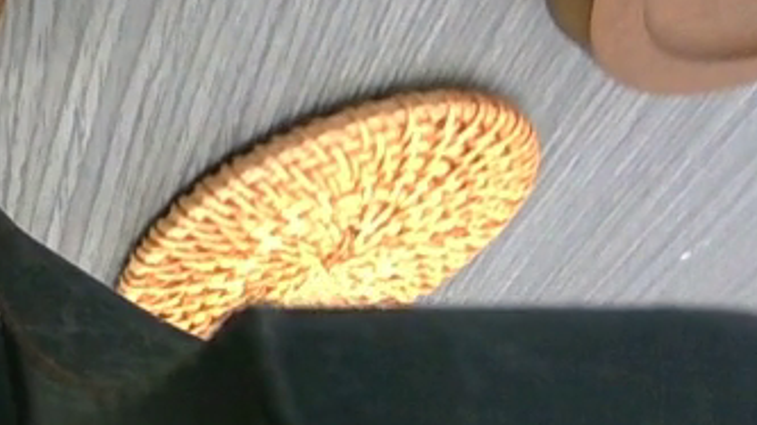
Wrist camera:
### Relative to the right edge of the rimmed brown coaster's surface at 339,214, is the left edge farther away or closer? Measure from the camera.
closer

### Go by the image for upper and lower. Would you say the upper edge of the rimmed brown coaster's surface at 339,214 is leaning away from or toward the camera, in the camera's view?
toward the camera

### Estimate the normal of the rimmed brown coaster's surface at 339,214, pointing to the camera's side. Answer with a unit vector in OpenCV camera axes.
[0.50, 0.76, -0.42]

